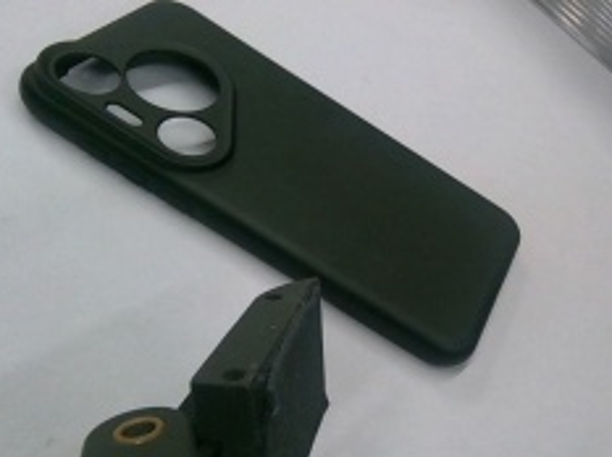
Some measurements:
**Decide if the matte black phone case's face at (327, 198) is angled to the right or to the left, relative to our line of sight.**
Right.

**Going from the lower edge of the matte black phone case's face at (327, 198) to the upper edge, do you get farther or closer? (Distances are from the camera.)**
Farther.

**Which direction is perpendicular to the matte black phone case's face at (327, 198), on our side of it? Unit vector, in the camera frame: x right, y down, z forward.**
[0.24, -0.60, -0.77]

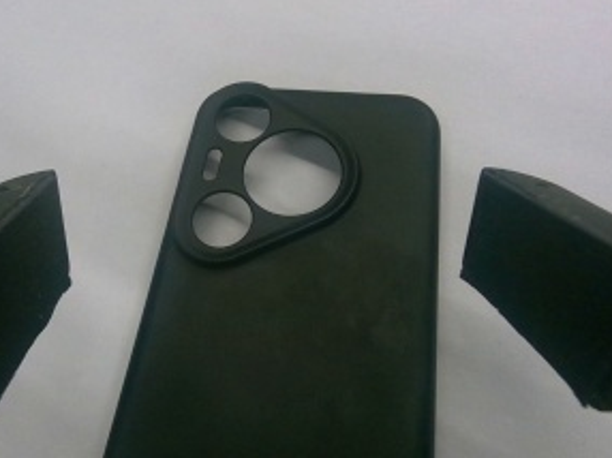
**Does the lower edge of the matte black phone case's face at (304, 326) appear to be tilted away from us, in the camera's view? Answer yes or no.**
No.

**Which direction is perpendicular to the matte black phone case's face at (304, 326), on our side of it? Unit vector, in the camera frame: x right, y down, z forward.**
[-0.04, -0.39, -0.92]

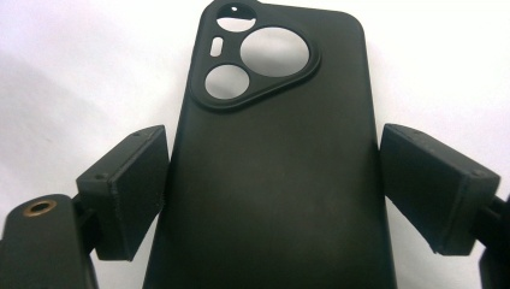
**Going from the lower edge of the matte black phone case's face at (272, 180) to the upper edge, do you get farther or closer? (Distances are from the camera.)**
Farther.

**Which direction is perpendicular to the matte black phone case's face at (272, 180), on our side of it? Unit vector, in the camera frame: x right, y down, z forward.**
[0.01, -0.36, -0.93]

